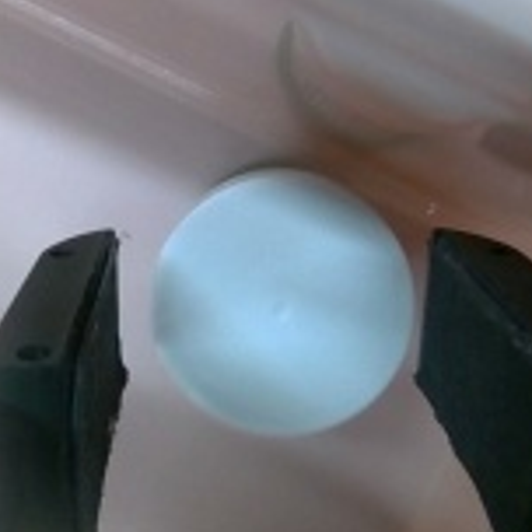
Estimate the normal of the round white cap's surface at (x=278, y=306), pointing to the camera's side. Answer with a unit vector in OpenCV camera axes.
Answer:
(-0.01, 0.12, -0.99)
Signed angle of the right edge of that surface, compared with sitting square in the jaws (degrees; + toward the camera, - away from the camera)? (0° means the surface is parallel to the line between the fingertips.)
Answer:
5
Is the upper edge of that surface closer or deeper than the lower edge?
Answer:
closer
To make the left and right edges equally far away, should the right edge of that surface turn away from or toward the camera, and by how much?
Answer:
0°
